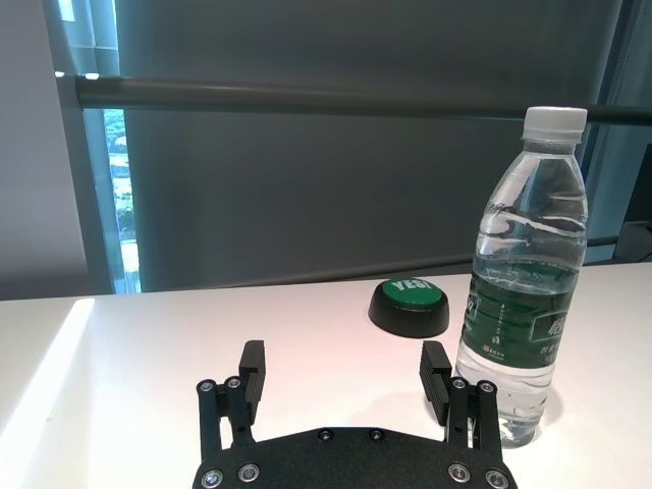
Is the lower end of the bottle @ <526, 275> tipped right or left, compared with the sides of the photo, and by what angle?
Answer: Left by 9 deg.
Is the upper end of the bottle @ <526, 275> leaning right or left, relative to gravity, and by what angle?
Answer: Left by 4 deg.
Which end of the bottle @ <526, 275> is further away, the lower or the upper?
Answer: Lower.
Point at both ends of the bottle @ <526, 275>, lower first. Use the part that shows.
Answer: <499, 444> and <552, 107>
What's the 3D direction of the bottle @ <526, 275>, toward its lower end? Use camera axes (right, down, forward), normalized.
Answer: (-0.05, 0.98, 0.21)
